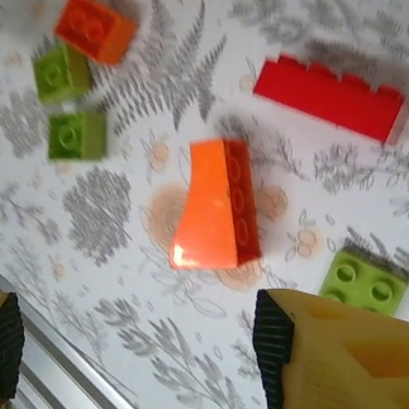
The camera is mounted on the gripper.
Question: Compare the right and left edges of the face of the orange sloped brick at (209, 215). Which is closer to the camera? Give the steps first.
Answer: Normal (right, down, forward): [-0.45, 0.05, -0.89]
Result: Right

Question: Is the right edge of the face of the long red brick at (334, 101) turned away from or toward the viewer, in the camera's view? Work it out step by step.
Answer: Normal (right, down, forward): [-0.46, 0.07, -0.88]
Result: Toward

